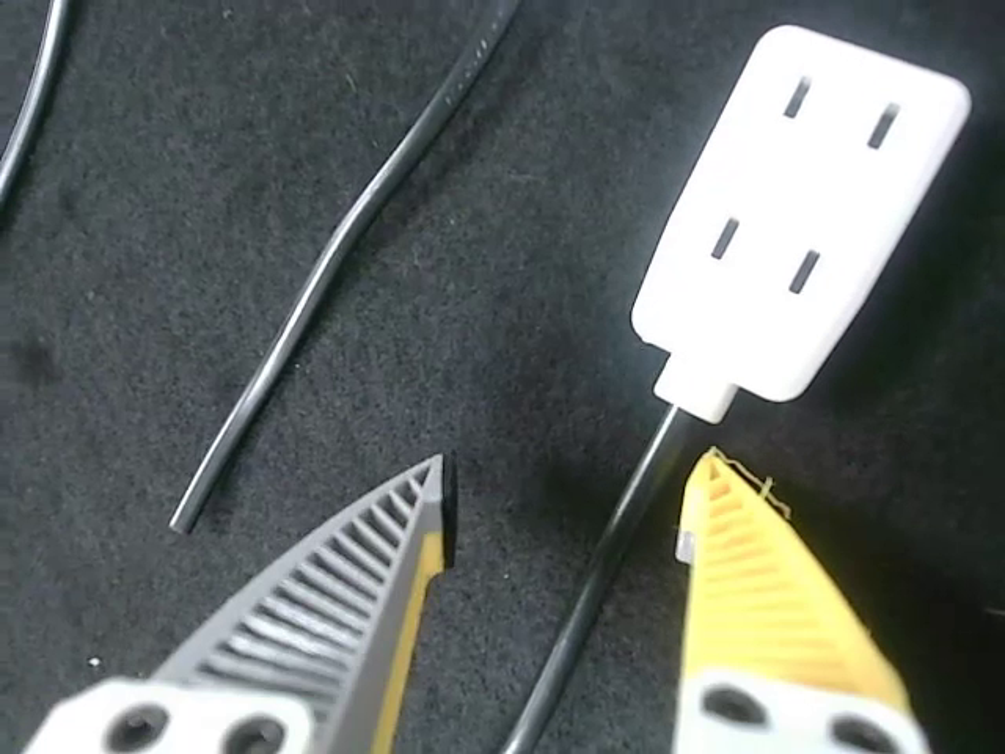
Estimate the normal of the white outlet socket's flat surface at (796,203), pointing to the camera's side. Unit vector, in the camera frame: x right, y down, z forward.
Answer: [-0.36, 0.02, -0.93]
